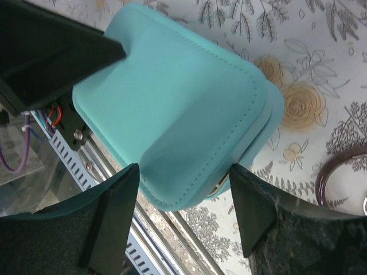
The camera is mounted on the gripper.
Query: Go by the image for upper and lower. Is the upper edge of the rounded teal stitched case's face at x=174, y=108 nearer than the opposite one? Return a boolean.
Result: False
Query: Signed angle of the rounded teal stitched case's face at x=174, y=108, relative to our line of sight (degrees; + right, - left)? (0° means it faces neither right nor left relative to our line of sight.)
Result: -31
